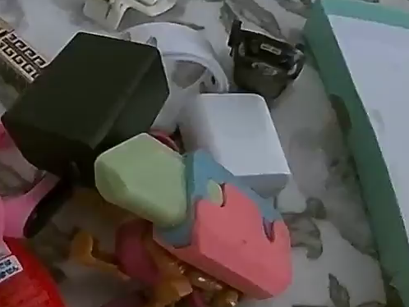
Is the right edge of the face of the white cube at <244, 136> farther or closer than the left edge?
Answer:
farther
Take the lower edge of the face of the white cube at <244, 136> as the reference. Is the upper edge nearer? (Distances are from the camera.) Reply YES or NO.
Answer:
NO
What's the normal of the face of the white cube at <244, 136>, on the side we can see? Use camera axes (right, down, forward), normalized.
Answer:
(0.31, -0.52, -0.80)
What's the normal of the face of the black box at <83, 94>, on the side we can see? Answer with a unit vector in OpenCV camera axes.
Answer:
(-0.04, -0.61, -0.79)
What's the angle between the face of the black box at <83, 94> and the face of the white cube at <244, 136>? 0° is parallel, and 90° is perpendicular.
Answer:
21°
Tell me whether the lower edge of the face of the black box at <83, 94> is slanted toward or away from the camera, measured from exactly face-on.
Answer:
toward
